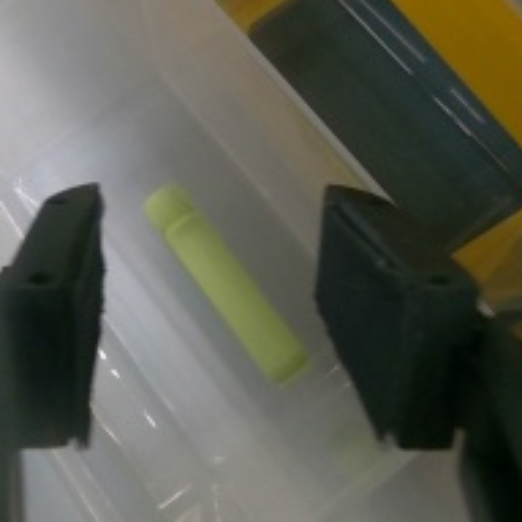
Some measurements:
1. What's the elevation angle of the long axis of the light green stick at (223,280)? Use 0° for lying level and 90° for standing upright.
1°
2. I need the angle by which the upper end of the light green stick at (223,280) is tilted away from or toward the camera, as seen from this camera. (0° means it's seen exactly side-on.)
away by 1°
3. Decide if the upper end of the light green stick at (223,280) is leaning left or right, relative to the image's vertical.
left
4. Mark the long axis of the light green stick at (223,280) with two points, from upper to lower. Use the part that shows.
(156,189) and (294,376)
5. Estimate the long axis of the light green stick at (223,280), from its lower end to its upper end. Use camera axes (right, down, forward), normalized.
x=-0.60, y=-0.80, z=0.01
